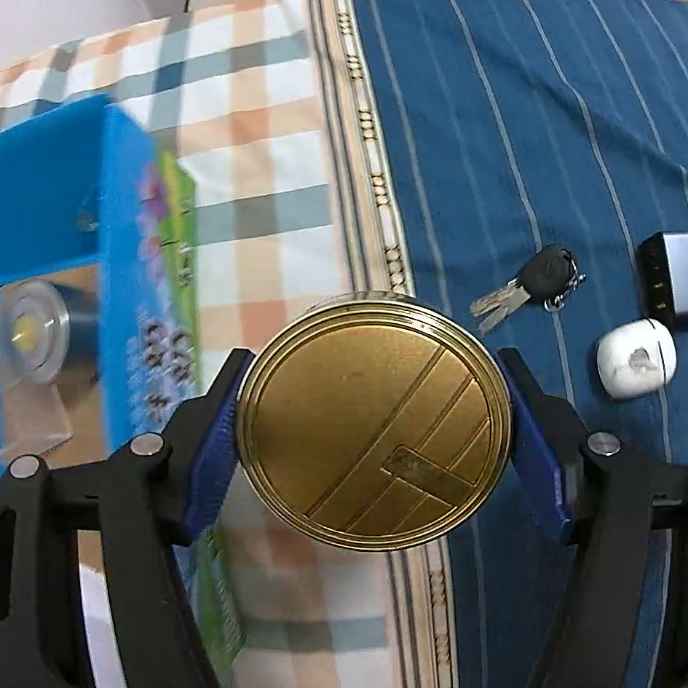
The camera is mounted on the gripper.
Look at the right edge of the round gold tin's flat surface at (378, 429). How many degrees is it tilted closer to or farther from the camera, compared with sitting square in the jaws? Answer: Closer by 4 deg.
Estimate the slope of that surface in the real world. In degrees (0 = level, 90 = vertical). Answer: 8 deg.
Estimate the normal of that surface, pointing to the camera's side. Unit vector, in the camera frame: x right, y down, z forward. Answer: x=-0.10, y=0.06, z=-0.99
